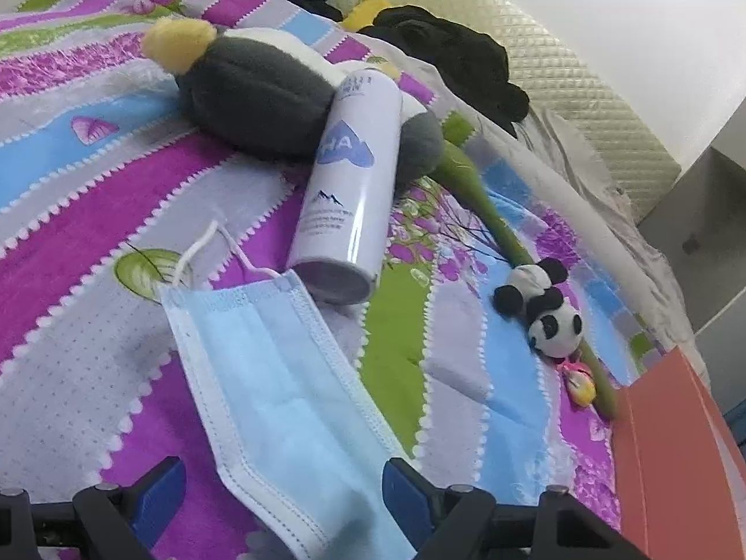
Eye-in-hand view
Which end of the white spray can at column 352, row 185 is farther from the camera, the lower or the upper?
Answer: the upper end
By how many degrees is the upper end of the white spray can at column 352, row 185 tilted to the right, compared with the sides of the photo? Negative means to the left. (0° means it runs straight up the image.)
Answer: 11
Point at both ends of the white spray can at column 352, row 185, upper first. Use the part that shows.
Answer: column 373, row 68 and column 328, row 303
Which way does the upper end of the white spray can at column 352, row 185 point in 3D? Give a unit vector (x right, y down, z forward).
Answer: x=0.15, y=-0.87, z=0.47
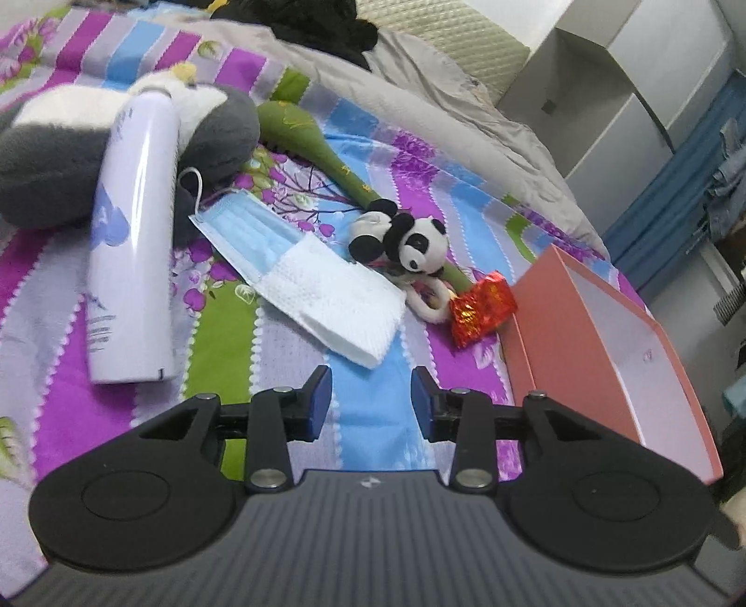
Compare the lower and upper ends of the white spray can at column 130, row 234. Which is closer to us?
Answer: the lower end
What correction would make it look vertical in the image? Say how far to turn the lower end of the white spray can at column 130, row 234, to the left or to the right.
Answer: turn it to the right by 4°
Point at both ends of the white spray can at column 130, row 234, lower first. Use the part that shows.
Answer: column 133, row 382 and column 155, row 89
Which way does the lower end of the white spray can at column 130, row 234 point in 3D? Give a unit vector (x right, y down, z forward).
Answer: x=0.16, y=0.97, z=-0.16
